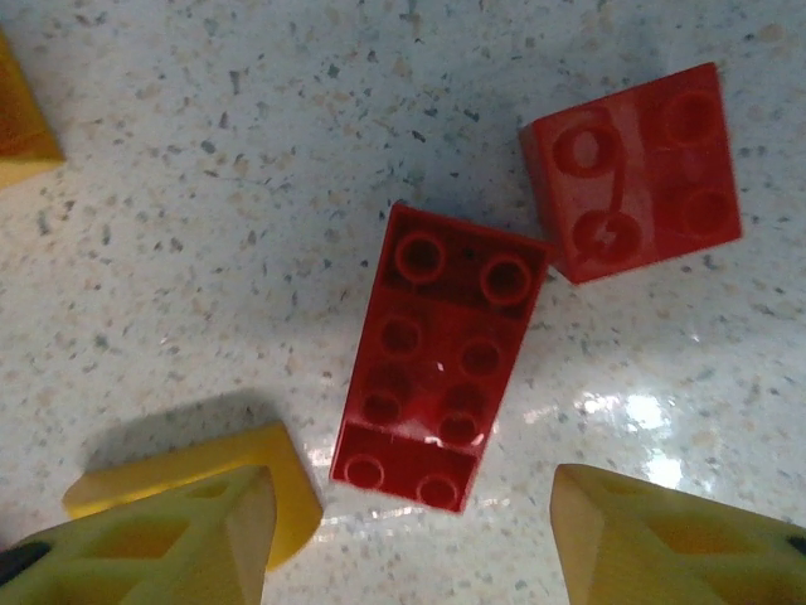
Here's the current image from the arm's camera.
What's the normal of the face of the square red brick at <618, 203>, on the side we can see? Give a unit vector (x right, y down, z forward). x=-0.17, y=0.25, z=-0.95
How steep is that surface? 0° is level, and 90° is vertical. 5°
